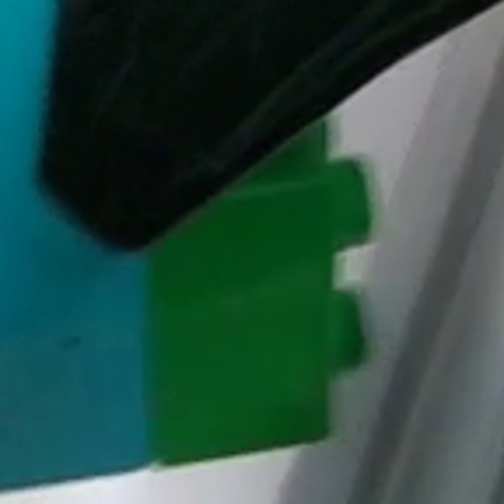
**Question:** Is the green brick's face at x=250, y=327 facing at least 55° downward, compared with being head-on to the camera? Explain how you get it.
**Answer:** Normal (right, down, forward): [0.18, 0.53, -0.83]
Result: no

